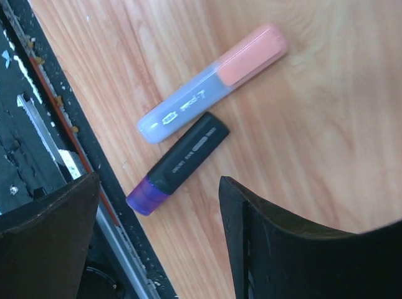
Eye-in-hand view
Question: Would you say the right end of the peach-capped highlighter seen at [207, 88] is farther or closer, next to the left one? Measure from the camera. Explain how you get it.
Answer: Ends: right [280, 31]; left [144, 137]
Axis, left to right (right, down, forward): (0.78, -0.53, -0.34)
Result: closer

